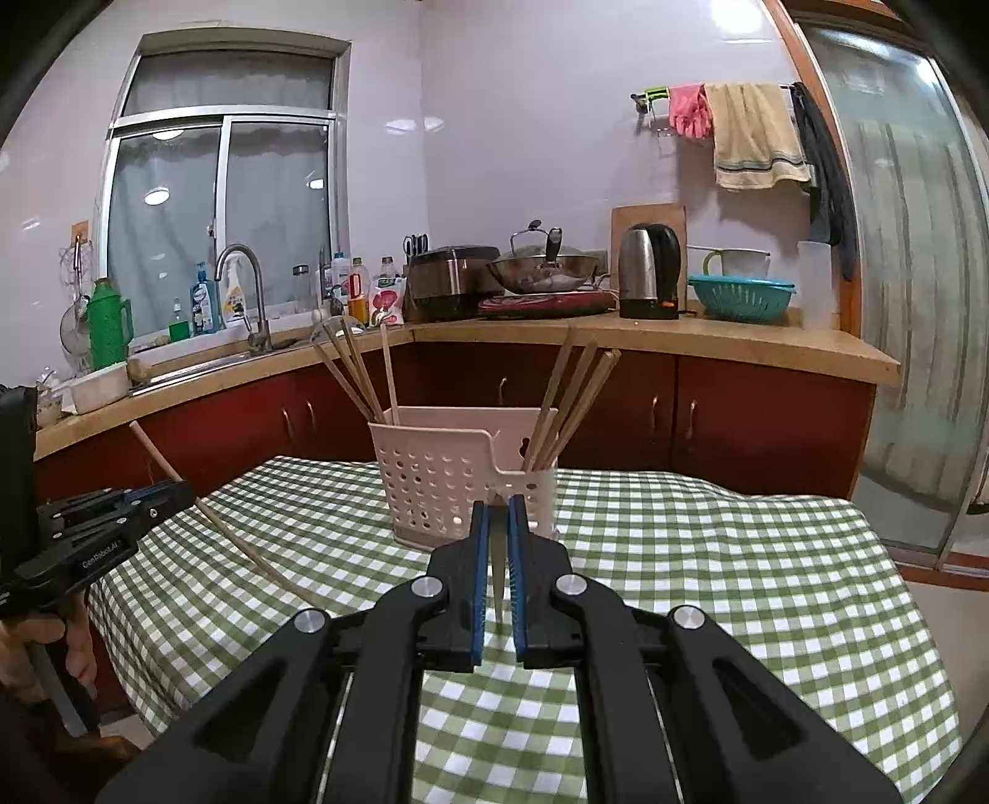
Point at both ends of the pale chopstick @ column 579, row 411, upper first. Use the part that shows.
column 615, row 348 and column 543, row 473
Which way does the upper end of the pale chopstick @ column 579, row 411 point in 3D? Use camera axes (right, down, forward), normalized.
[0.26, -0.71, -0.66]
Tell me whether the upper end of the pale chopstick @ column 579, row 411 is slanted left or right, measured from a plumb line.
Right.
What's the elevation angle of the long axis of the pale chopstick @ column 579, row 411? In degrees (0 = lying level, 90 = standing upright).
57 deg.
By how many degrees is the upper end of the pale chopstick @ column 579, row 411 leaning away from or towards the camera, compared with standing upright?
Towards by 24 deg.
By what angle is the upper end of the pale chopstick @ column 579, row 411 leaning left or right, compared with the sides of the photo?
Right by 30 deg.
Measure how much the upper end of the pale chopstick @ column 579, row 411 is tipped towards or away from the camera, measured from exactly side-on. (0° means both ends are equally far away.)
Towards by 39 deg.
